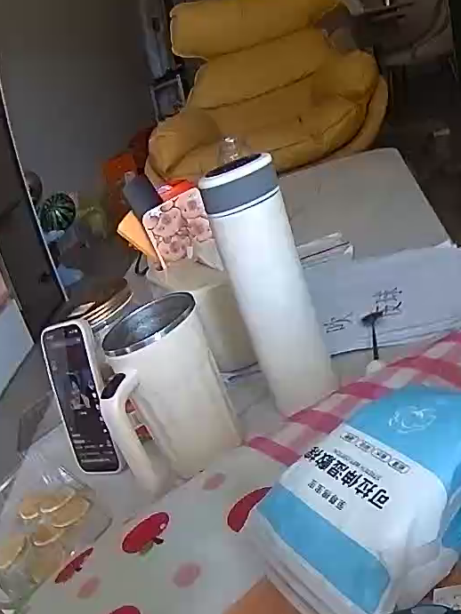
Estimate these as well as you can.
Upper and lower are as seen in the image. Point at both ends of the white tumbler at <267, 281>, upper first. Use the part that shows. <234, 156> and <309, 405>
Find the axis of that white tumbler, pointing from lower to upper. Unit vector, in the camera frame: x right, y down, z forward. x=-0.34, y=-0.88, z=-0.32
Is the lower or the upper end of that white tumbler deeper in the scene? Lower
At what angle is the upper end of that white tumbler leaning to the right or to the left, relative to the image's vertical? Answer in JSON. {"direction": "left", "degrees": 17}
